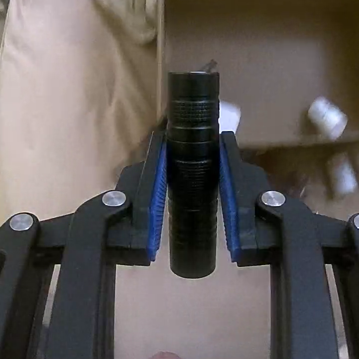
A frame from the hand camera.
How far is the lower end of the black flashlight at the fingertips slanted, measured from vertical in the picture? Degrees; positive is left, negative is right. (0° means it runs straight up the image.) 1
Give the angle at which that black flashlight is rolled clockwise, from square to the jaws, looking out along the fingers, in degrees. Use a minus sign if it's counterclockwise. 1
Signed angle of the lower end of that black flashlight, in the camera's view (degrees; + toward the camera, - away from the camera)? -23
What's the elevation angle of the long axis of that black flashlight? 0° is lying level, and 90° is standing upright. 34°
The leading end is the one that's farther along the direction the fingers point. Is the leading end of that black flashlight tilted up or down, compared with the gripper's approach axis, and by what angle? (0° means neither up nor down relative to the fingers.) Up by 74°
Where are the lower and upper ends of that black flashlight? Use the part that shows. (191, 278) and (195, 67)
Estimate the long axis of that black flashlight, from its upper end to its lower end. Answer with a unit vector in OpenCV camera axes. [-0.01, 0.93, 0.37]
